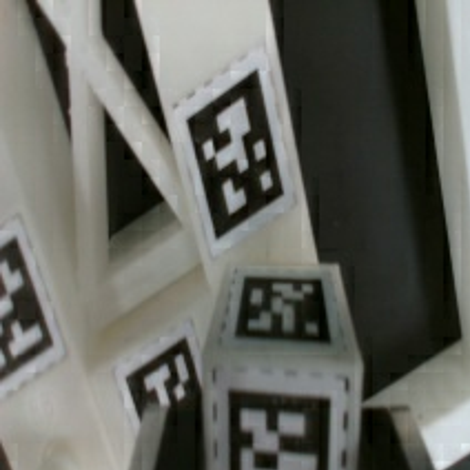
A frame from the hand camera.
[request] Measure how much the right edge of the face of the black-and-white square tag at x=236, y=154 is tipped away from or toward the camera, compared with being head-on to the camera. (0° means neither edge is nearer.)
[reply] 4 degrees toward the camera.
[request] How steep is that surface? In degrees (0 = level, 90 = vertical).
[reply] 6 degrees.
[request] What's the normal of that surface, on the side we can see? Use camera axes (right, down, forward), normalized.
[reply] (-0.07, 0.24, -0.97)
